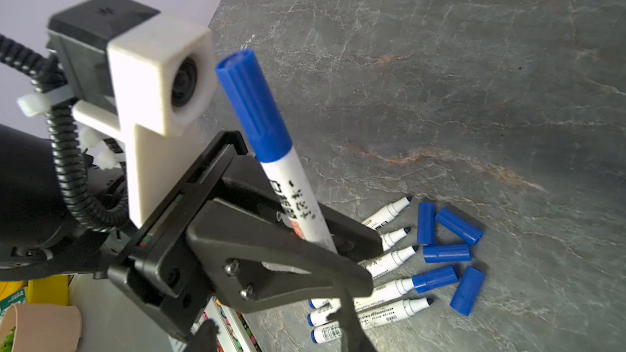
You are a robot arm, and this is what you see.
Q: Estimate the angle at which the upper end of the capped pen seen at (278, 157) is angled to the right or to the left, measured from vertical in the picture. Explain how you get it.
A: Ends: upper (230, 55); lower (324, 257)
Result: 25 degrees left.
